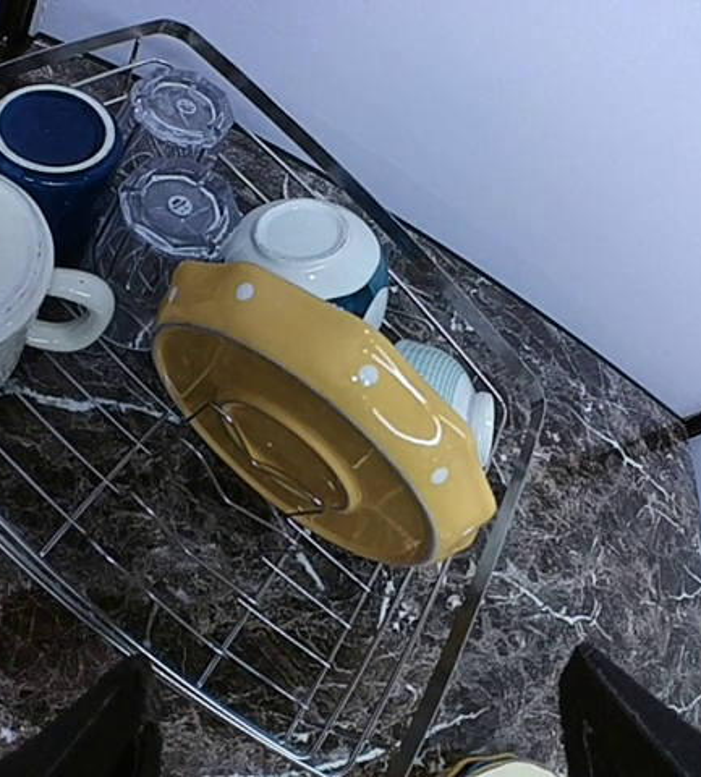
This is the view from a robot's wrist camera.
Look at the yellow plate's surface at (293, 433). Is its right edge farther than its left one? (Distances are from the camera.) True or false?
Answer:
False.
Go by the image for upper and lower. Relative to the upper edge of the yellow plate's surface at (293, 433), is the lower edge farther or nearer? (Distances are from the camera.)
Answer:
Farther.
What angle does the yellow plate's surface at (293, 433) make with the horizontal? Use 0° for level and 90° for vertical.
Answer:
81 degrees.
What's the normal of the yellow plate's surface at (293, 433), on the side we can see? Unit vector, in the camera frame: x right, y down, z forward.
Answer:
[-0.53, 0.66, -0.54]
